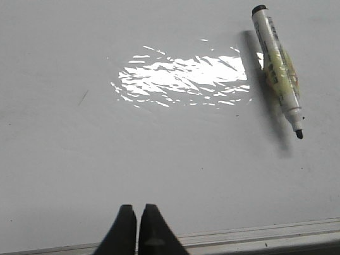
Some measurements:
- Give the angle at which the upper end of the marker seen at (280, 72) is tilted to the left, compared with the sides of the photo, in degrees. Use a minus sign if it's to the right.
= 18
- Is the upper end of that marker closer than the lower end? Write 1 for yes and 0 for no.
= 0
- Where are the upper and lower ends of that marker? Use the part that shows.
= (258, 5) and (301, 138)
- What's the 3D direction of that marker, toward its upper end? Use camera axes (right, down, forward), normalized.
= [-0.18, -0.92, 0.34]
